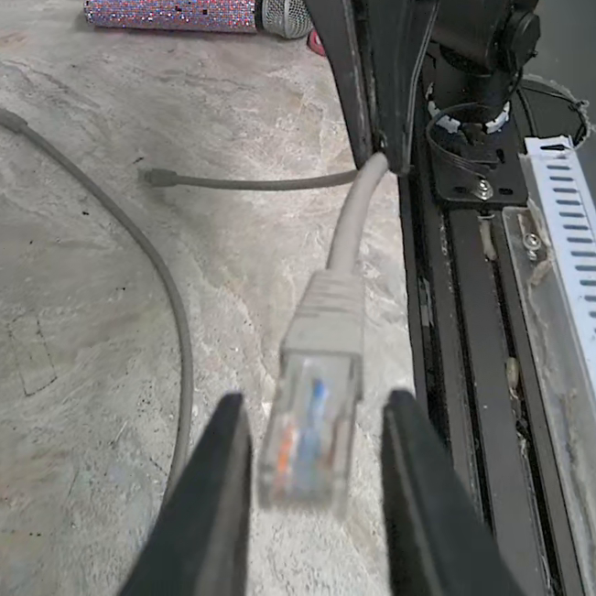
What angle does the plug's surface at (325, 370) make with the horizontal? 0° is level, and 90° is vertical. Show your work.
Normal (right, down, forward): x=0.04, y=-0.83, z=-0.56
Up: x=-0.04, y=-0.53, z=-0.85
Result: 24°
